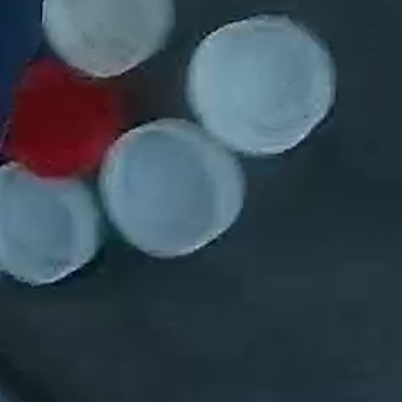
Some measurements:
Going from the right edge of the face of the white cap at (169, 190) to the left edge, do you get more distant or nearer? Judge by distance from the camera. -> more distant
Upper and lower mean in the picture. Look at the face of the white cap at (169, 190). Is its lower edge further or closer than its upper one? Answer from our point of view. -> further
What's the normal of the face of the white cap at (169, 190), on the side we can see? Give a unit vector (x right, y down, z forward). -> x=-0.36, y=0.37, z=-0.86
